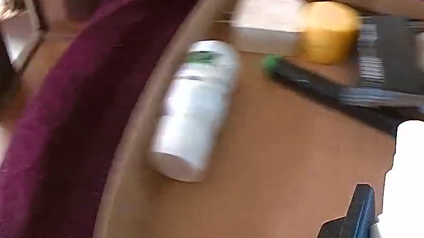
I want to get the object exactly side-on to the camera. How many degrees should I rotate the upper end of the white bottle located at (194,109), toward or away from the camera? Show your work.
Ends: upper (221,41); lower (174,179)
Axis, lower to upper (right, down, forward): [0.28, -0.86, 0.43]
Result: turn it toward the camera by 27 deg
